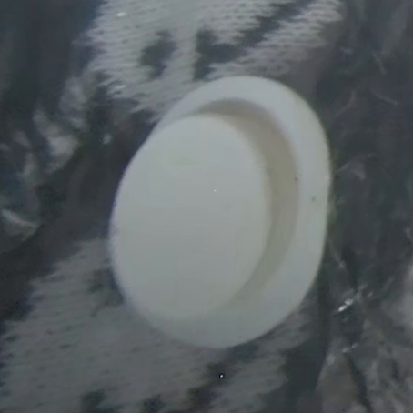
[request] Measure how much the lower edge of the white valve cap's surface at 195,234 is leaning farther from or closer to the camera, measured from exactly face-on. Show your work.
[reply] Normal (right, down, forward): (-0.62, -0.07, -0.78)
Result: 3 degrees closer.
